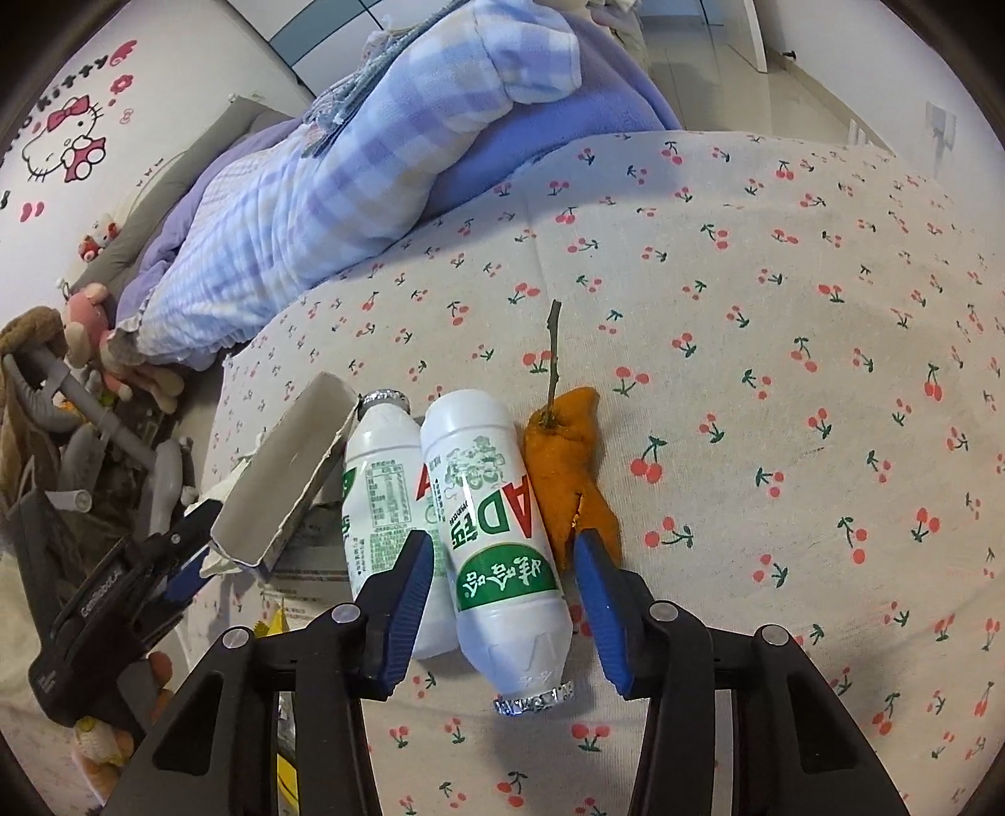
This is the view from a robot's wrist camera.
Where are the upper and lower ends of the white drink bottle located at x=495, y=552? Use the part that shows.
x=461, y=390 and x=533, y=711
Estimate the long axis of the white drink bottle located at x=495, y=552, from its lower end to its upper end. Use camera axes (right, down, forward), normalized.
[-0.21, -0.82, 0.54]
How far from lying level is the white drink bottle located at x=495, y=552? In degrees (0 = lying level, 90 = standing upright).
0°.
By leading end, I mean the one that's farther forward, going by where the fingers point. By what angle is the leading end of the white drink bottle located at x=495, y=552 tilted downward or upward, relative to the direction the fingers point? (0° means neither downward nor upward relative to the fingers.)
Upward by 47°.
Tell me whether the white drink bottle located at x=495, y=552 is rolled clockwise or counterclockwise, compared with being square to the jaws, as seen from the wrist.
Counterclockwise.
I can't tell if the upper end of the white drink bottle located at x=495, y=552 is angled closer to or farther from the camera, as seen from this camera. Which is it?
Farther from the camera.
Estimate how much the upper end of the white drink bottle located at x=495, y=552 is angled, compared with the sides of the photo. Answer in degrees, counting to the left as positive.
13
